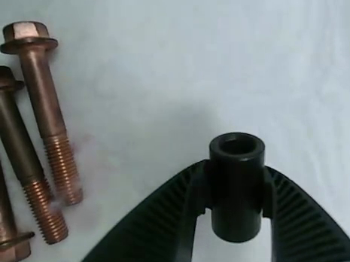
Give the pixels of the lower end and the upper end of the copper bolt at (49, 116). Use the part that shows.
(72, 204) and (24, 21)
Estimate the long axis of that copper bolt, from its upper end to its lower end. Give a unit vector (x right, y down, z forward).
(0.22, 0.97, 0.09)
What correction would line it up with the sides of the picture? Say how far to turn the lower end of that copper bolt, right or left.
turn it left by 15 degrees
